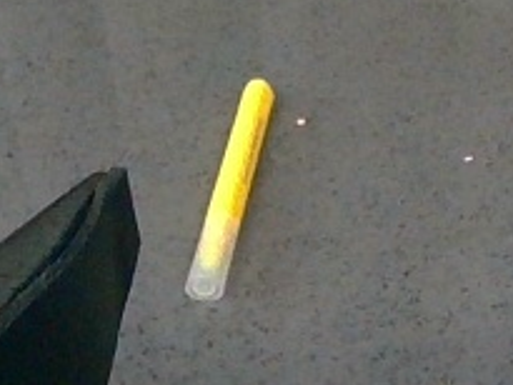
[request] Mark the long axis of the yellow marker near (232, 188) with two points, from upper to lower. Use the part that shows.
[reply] (261, 80) and (201, 300)
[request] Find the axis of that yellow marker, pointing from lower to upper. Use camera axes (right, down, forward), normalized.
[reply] [0.17, -0.73, 0.66]
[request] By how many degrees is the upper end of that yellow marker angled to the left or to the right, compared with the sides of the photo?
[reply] Right by 15°
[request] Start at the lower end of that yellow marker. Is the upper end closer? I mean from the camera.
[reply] No
